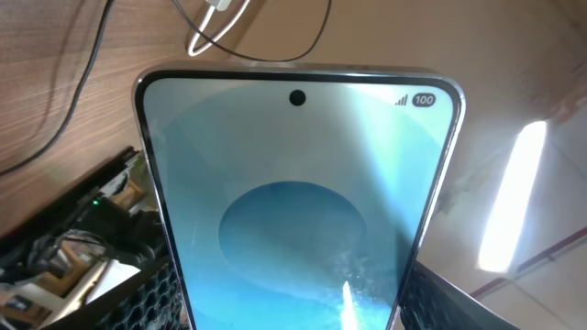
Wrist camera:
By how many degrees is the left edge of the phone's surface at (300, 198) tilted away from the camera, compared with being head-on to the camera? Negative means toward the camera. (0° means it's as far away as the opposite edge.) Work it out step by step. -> Normal (right, down, forward): (0.00, 0.43, -0.90)
Result: -1
